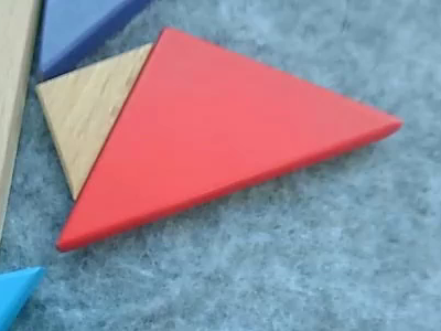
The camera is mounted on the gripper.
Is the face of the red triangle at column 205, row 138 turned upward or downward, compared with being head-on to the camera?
Upward.

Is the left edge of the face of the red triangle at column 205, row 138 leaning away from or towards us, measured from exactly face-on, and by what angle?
6° towards us.

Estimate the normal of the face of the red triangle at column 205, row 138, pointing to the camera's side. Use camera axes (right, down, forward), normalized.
[0.13, -0.35, -0.93]

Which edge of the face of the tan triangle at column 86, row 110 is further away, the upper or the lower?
The upper edge.

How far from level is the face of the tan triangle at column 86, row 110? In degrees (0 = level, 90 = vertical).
2°.

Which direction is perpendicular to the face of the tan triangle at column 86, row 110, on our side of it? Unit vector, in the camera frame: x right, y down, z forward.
[0.11, -0.32, -0.94]

